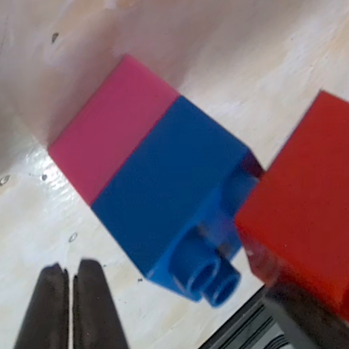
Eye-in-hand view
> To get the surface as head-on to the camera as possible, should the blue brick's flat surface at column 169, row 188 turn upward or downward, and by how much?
Turn it downward by 15°.
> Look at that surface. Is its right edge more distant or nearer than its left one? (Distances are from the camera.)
Nearer.
